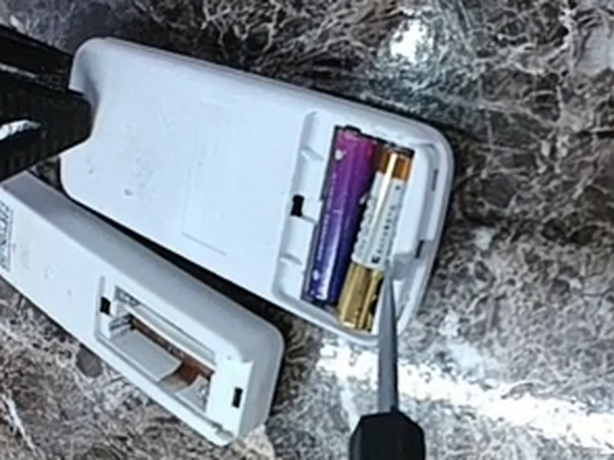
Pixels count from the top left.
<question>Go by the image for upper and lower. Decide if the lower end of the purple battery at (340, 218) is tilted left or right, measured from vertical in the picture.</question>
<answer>left</answer>
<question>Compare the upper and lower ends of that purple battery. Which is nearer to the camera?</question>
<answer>upper</answer>
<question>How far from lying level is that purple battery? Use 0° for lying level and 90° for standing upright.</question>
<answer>1 degree</answer>
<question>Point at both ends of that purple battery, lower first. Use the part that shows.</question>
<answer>(321, 305) and (360, 131)</answer>
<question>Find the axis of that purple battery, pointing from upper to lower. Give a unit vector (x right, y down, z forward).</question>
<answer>x=-0.19, y=0.93, z=0.31</answer>
